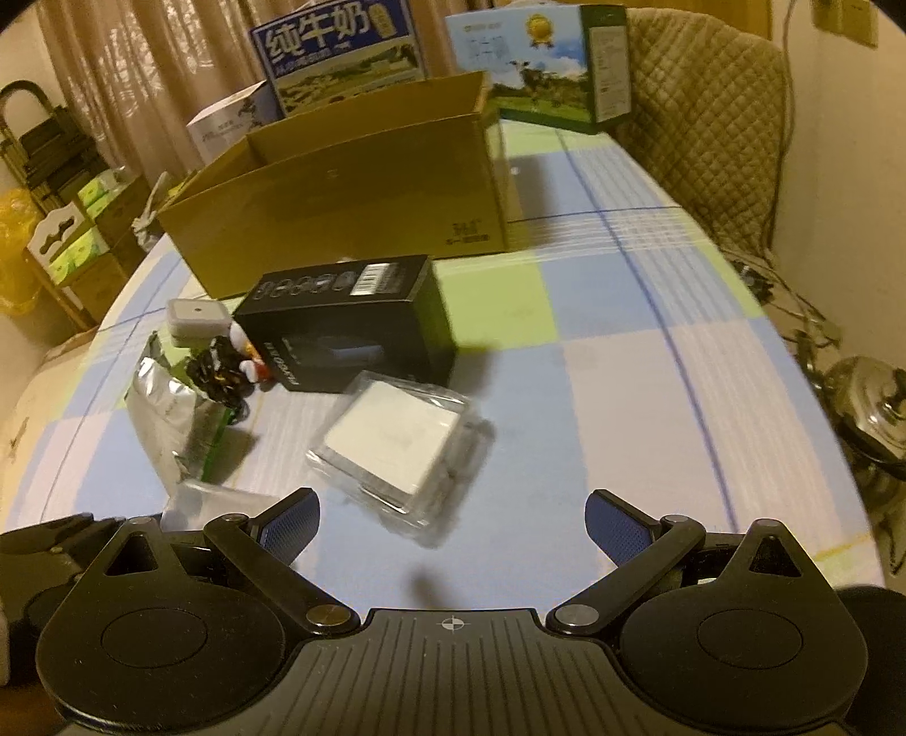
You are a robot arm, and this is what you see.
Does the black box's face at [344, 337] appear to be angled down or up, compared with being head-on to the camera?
Down.
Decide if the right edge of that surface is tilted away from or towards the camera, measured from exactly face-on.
Towards.
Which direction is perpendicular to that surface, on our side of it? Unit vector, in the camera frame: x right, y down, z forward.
[-0.21, 0.72, -0.66]
